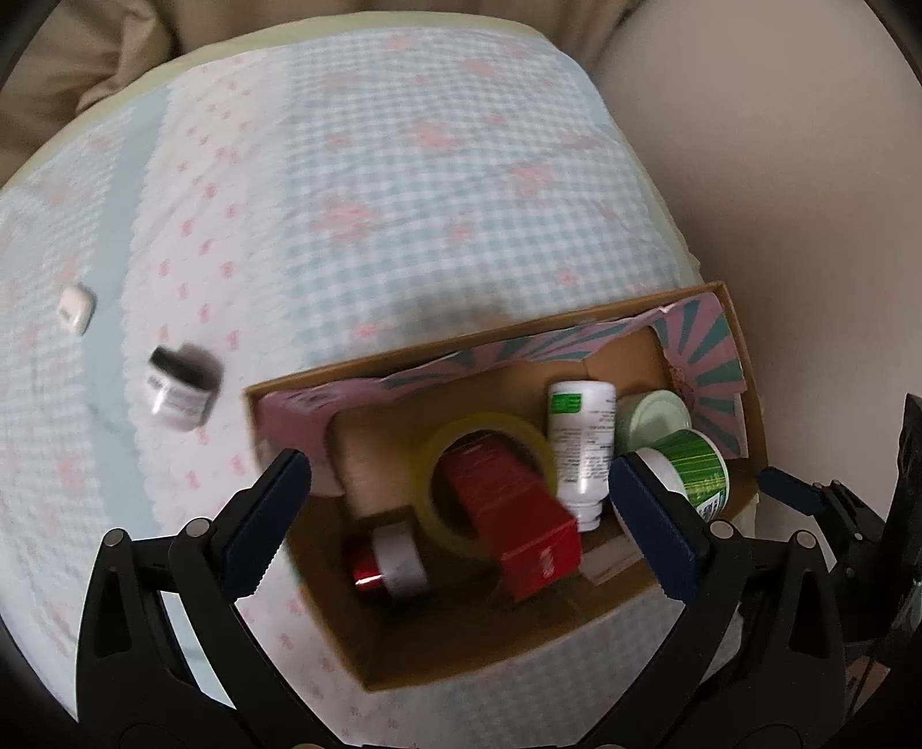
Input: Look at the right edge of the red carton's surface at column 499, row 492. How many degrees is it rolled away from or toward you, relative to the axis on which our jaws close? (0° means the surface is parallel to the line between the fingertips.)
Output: toward by 19°
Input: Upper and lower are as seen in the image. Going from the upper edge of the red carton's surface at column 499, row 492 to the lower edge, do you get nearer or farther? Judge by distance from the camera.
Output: nearer
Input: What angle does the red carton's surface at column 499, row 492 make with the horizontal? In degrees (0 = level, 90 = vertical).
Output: 59°
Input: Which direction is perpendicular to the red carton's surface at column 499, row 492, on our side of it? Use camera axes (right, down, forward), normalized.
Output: (-0.31, -0.85, -0.42)
